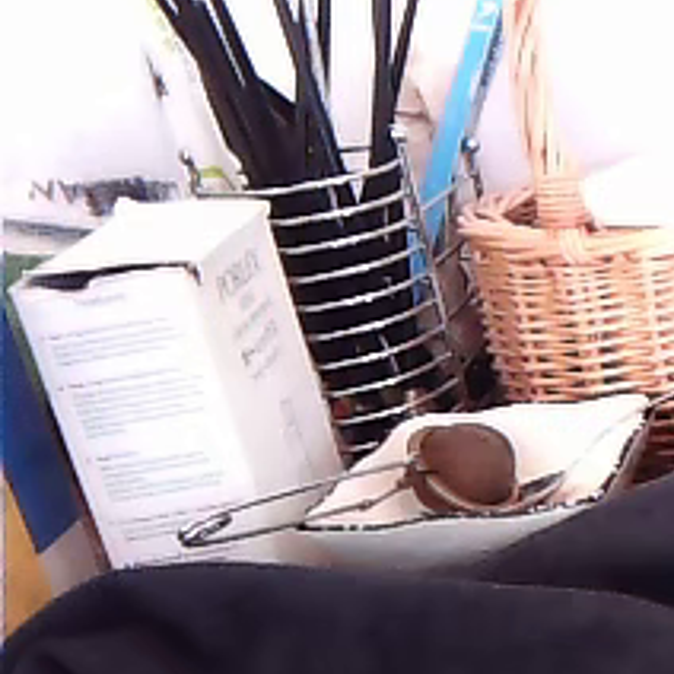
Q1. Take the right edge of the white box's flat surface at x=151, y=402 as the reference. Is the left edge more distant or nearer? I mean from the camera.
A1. more distant

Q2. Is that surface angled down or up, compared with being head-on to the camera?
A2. down

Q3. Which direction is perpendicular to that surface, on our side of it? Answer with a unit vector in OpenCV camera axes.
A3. x=-0.29, y=0.33, z=-0.90

